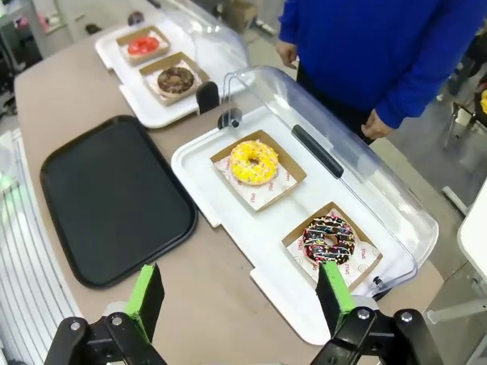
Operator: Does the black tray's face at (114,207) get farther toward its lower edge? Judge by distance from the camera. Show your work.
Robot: Normal (right, down, forward): [0.04, -0.50, -0.86]
Result: no
